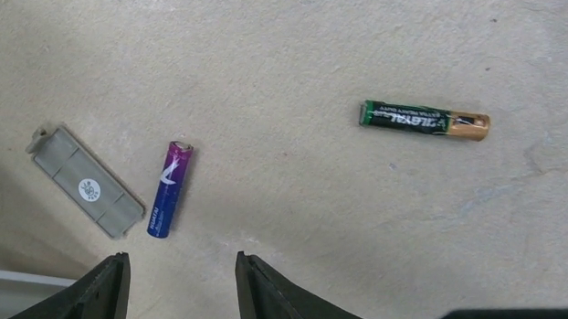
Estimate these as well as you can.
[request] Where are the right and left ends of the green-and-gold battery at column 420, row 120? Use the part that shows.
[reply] column 489, row 129 and column 359, row 111
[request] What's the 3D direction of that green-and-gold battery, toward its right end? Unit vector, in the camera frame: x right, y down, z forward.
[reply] [0.98, 0.16, 0.08]
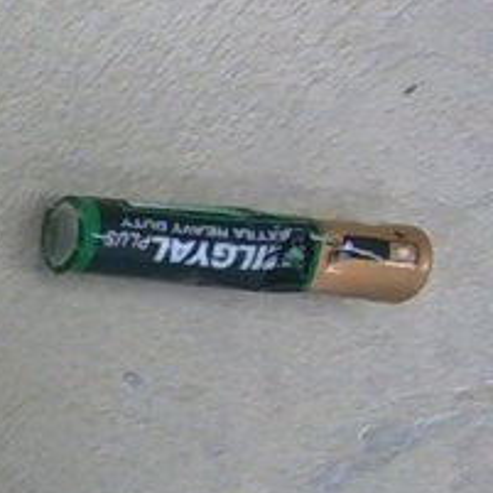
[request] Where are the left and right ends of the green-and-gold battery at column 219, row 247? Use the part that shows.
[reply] column 43, row 226 and column 430, row 272
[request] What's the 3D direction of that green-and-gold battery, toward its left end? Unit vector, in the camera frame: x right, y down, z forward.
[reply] [-0.81, -0.14, -0.58]
